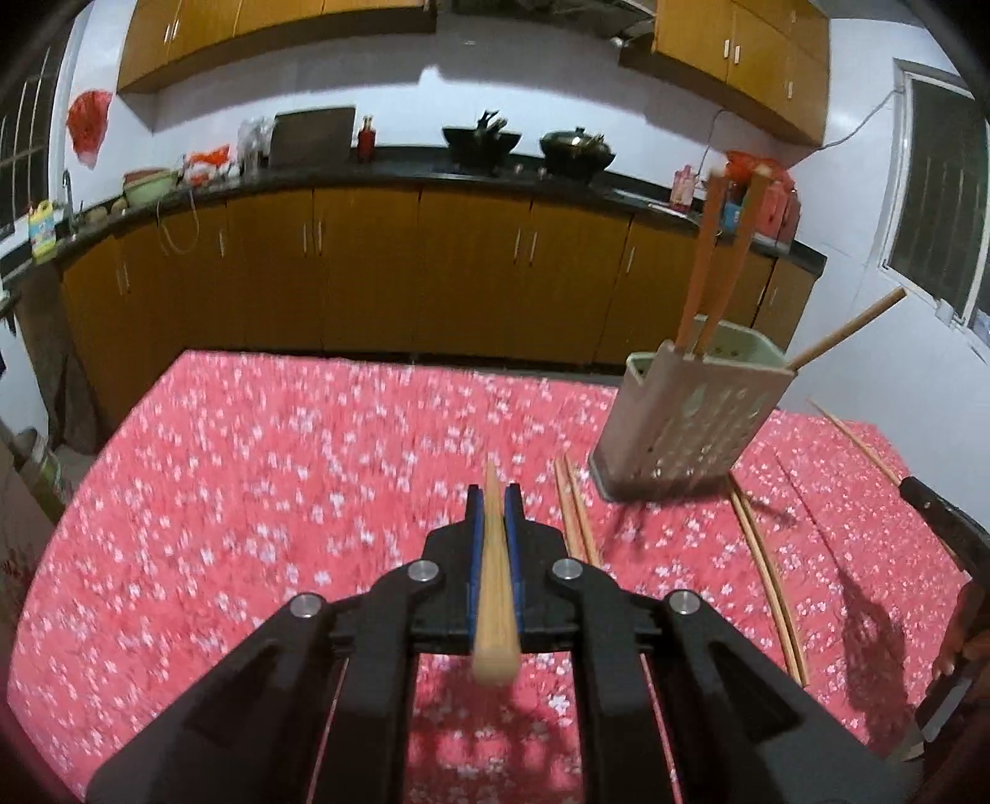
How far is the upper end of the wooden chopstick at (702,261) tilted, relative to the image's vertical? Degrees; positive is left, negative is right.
-13
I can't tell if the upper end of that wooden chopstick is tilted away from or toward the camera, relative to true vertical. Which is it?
toward
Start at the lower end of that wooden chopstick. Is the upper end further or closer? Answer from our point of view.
closer
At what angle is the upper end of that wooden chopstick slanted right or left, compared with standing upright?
5° left
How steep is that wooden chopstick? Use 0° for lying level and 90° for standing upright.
59°
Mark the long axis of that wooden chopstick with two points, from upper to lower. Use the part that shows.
(718,171) and (678,350)
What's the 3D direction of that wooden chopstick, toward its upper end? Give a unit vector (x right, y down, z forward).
[-0.22, -0.46, -0.86]
